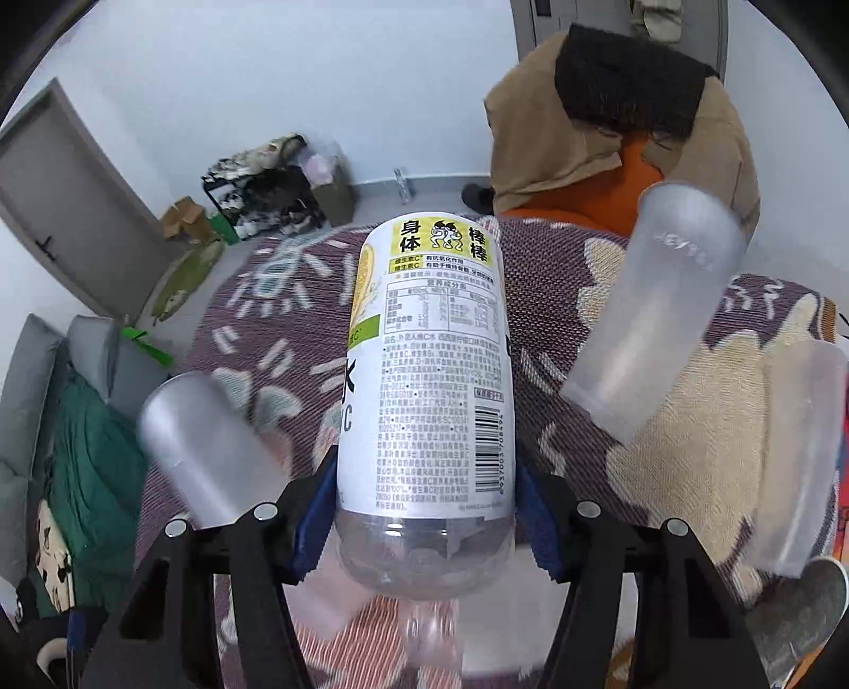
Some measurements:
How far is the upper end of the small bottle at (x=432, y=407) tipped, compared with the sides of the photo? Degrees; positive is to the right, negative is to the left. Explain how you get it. Ends: upper (x=426, y=212); lower (x=435, y=599)
Result: -1
